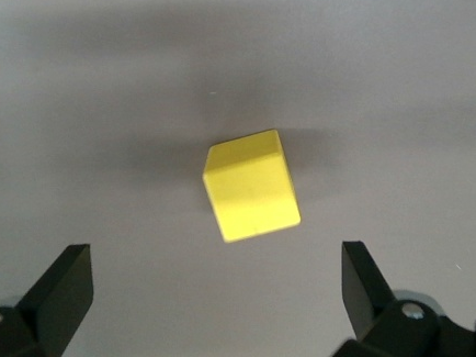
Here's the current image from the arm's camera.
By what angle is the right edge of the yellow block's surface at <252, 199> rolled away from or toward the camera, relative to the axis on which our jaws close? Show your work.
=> Normal (right, down, forward): (-0.06, 0.37, -0.93)
Line between the fingertips: (1.00, -0.01, -0.01)
Result: toward by 3 degrees
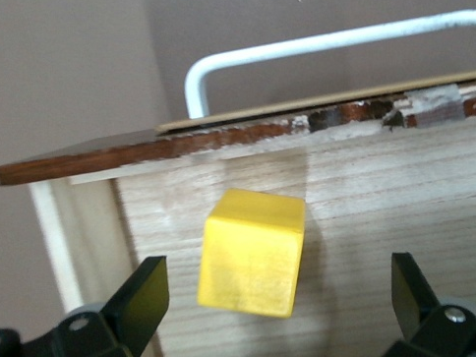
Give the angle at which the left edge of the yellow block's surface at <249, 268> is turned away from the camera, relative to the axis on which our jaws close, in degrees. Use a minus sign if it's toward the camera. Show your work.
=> Normal (right, down, forward): (-0.22, 0.22, -0.95)
Line between the fingertips: (0.99, 0.00, -0.17)
Result: 3
